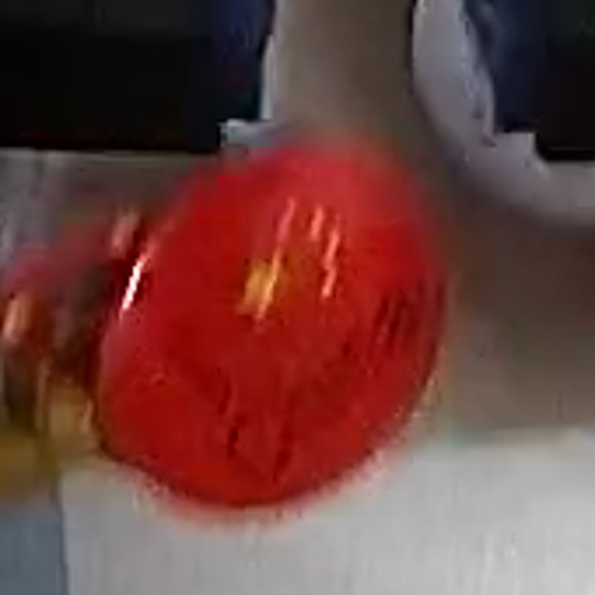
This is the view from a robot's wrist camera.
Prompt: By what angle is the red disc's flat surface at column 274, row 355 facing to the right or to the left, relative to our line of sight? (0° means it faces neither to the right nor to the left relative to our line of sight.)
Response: 37° to the right

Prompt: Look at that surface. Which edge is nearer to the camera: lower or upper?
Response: the upper edge

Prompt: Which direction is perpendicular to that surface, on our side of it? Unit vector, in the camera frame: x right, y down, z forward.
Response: x=0.58, y=0.28, z=-0.76

